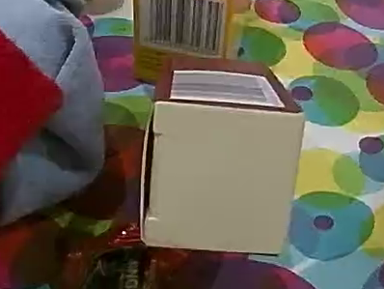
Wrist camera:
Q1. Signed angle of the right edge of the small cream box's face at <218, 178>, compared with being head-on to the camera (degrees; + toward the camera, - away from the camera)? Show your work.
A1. Normal (right, down, forward): [0.01, 0.21, -0.98]
Result: -3

